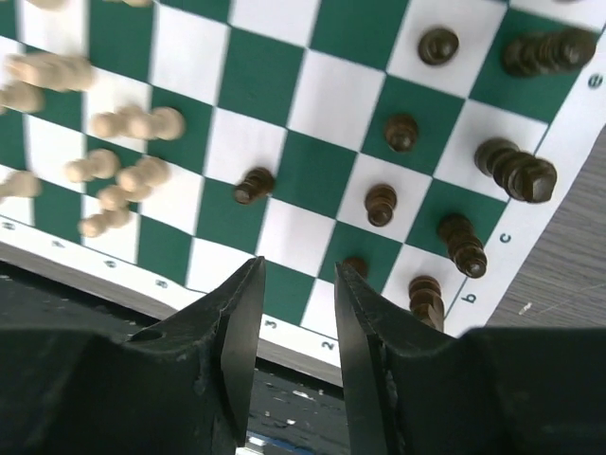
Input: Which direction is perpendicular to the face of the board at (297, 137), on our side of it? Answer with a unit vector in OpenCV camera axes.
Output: [-0.20, 0.38, -0.90]
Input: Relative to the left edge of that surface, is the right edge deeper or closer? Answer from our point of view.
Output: closer
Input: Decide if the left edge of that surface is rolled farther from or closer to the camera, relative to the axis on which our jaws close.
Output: farther
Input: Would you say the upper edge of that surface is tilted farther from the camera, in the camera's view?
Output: no
